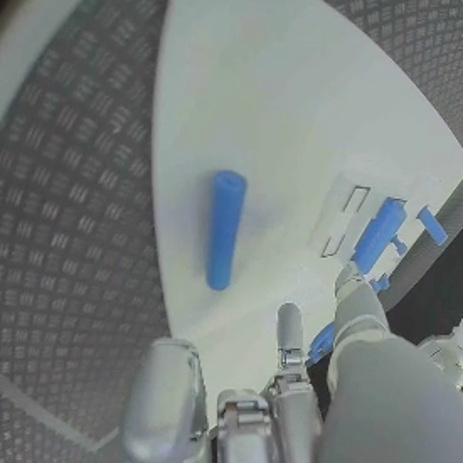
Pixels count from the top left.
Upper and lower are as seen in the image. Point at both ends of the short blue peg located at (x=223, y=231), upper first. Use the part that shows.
(x=231, y=170) and (x=217, y=290)
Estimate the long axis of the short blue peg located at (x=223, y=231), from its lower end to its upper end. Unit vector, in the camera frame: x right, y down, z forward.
x=0.13, y=-0.81, z=-0.57
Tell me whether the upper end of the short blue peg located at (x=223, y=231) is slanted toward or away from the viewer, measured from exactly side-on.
toward the viewer
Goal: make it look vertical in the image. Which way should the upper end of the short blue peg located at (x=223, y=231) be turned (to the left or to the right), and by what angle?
turn it to the left by 7 deg
